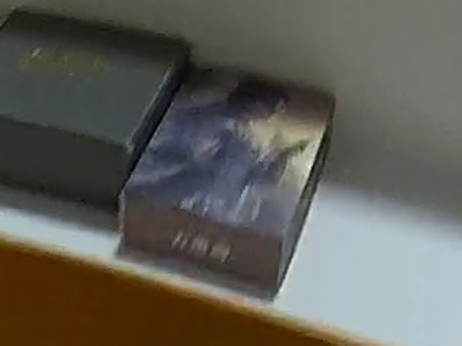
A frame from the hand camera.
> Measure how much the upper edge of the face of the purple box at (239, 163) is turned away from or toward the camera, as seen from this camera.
50 deg away
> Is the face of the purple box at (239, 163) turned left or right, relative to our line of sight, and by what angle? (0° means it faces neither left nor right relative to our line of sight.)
9 deg right
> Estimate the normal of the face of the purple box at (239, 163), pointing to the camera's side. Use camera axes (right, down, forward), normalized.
x=0.10, y=-0.76, z=-0.64
